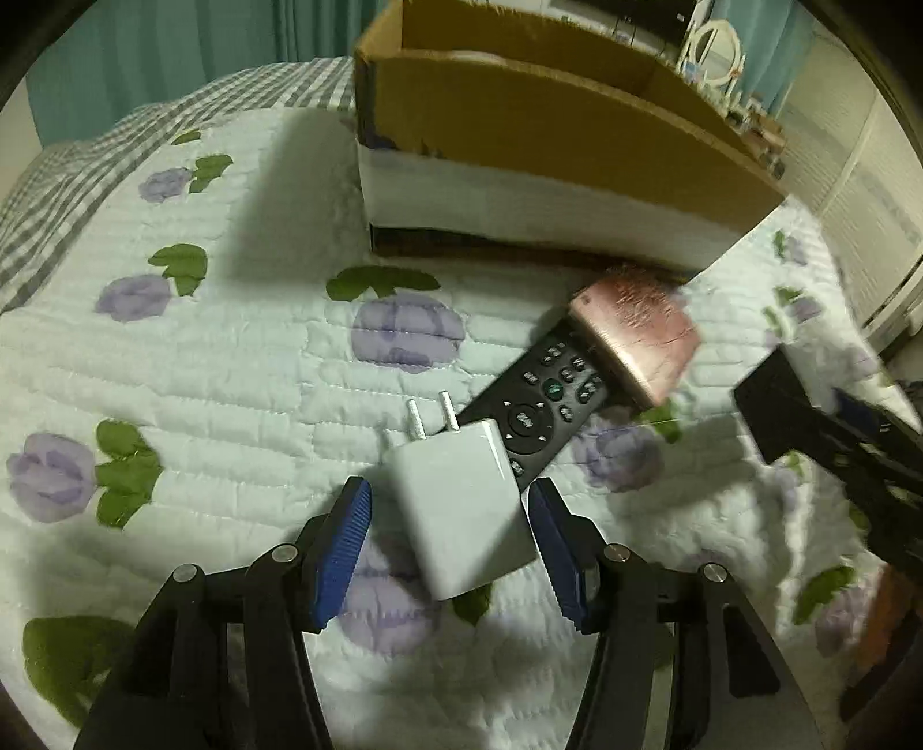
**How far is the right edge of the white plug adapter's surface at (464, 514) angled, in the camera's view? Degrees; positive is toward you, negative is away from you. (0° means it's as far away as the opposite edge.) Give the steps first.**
Normal (right, down, forward): (0.13, -0.37, -0.92)
Result: -8

